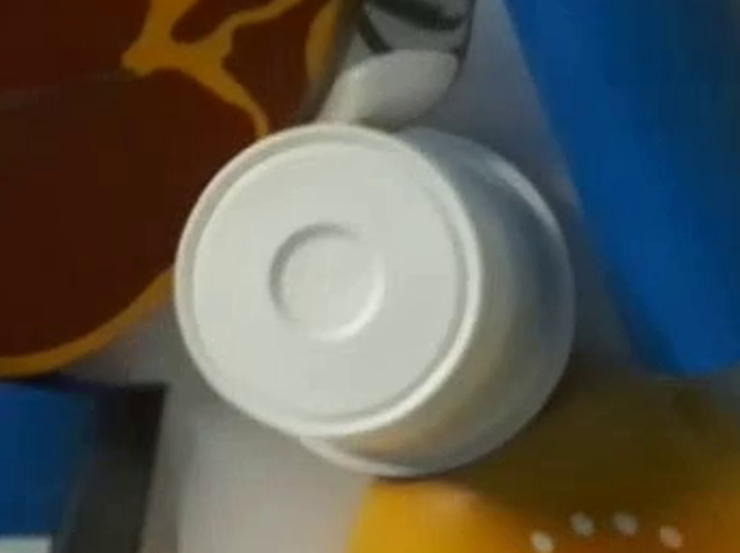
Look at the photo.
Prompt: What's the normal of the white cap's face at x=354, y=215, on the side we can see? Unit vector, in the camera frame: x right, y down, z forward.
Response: x=-0.21, y=0.01, z=-0.98

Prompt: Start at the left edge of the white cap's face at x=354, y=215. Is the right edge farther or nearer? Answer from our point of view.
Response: nearer

